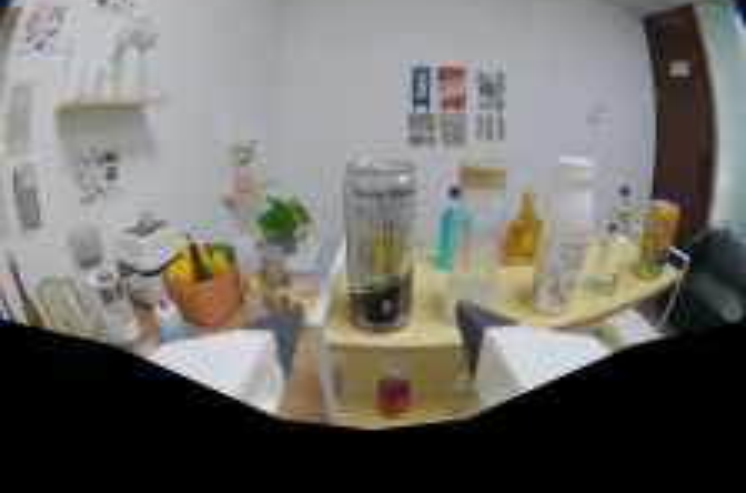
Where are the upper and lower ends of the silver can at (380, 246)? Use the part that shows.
(382, 161) and (377, 331)
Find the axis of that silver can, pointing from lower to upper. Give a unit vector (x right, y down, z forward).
(0.01, -0.90, -0.43)
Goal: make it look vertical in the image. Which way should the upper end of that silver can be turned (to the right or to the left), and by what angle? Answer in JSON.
{"turn": "left", "degrees": 1}
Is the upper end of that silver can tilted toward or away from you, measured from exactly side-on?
toward
